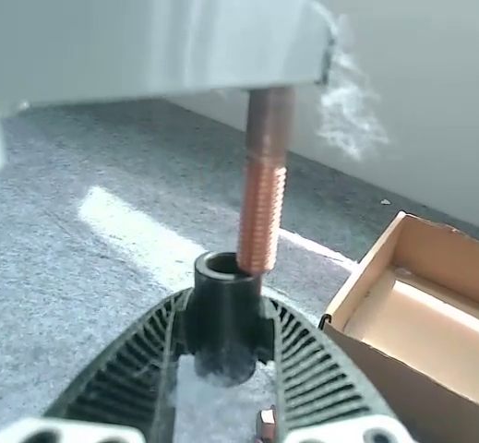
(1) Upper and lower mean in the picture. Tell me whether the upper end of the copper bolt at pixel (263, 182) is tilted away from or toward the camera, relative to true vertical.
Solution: away
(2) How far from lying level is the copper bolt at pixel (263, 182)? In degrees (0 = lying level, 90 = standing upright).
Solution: 78°
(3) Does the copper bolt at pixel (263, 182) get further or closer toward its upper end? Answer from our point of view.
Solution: closer
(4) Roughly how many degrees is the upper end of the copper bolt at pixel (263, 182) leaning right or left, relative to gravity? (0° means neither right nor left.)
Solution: 3° left
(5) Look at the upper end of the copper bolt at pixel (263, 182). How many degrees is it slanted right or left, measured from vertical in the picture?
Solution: 5° right
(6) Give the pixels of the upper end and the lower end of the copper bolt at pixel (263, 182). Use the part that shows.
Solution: (272, 85) and (255, 274)
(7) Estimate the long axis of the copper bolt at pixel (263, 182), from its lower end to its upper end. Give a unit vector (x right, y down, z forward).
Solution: [0.07, -0.93, -0.37]
